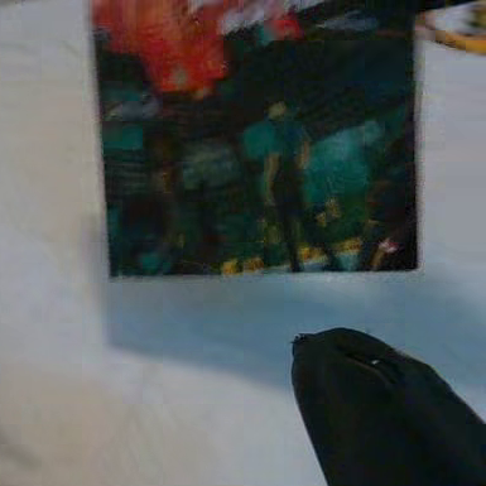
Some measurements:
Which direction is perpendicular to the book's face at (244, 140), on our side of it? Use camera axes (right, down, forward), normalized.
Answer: (-0.24, 0.10, -0.97)
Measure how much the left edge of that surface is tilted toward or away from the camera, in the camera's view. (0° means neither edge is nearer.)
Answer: away by 14 degrees
